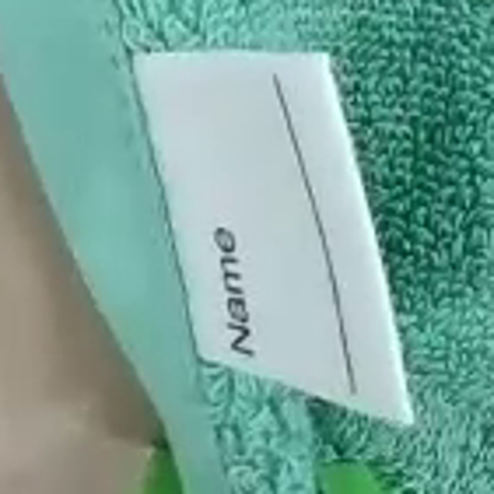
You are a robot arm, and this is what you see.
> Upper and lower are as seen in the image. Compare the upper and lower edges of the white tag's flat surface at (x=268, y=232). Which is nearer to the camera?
Upper
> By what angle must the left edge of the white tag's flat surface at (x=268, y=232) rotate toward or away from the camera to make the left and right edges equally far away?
Turn it 29° toward the camera
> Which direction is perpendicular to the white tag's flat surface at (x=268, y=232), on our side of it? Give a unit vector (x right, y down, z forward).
(-0.45, 0.42, -0.79)
